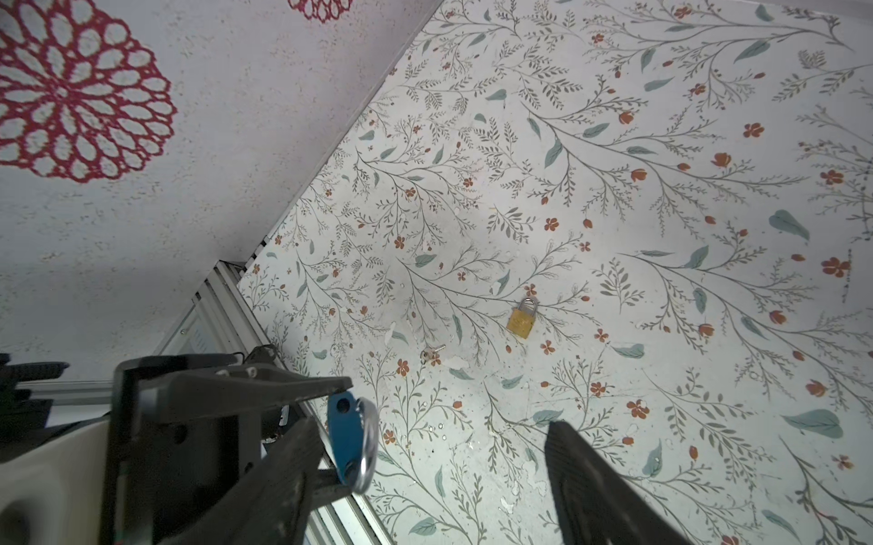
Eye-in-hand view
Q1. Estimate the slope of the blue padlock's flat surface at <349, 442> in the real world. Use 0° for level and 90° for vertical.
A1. 31°

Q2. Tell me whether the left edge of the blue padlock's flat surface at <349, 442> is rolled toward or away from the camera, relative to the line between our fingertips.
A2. toward the camera

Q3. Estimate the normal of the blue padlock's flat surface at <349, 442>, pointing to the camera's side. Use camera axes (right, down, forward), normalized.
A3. x=0.16, y=-0.34, z=-0.93

